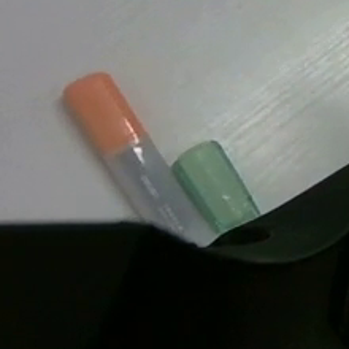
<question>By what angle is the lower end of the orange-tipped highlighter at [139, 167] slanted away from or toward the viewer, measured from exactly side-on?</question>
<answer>1 deg away.</answer>
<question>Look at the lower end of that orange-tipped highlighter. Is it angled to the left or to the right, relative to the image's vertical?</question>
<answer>Right.</answer>
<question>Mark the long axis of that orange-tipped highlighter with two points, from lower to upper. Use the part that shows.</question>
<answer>[199, 249] and [77, 80]</answer>
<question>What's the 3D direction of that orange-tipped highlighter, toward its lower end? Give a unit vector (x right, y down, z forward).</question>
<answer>[0.56, 0.83, 0.05]</answer>
